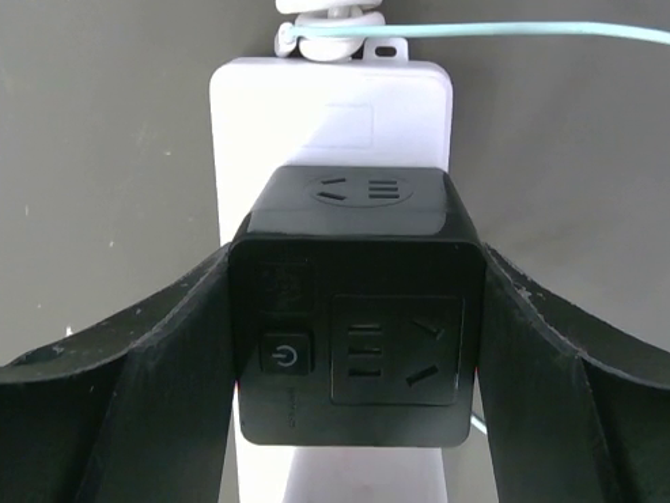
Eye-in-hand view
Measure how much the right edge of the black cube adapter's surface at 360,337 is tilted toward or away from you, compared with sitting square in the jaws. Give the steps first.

Normal (right, down, forward): (-0.06, 0.40, -0.92)
Line between the fingertips: (1.00, 0.01, -0.06)
Result: 0°

